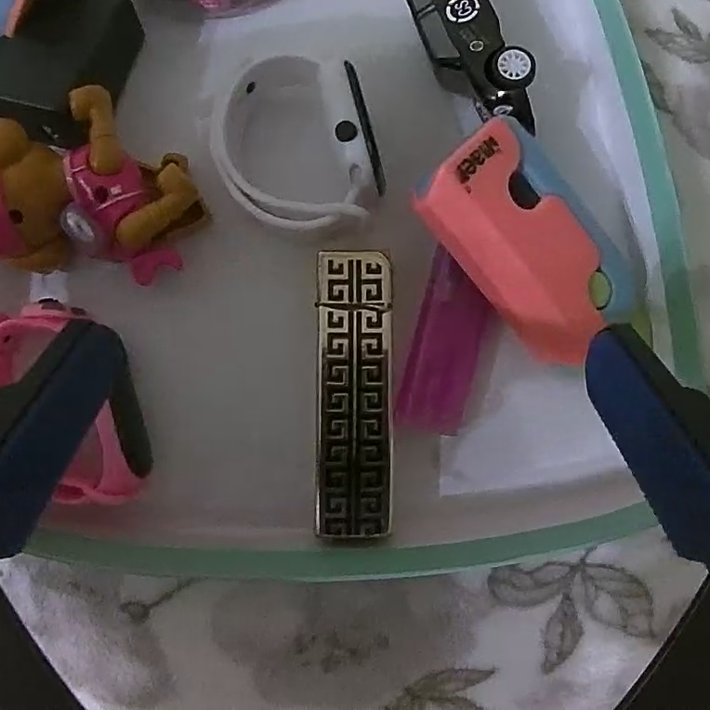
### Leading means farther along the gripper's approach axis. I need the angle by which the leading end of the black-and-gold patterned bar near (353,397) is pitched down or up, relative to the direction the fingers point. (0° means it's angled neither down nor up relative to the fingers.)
53 deg up

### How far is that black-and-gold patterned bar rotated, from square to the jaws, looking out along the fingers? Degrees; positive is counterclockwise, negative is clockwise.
-2

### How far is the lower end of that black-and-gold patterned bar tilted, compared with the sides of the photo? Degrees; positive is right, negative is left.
-2

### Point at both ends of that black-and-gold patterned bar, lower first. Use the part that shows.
(349,542) and (357,249)

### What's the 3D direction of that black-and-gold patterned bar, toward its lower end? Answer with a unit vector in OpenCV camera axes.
[-0.03, 1.00, -0.04]

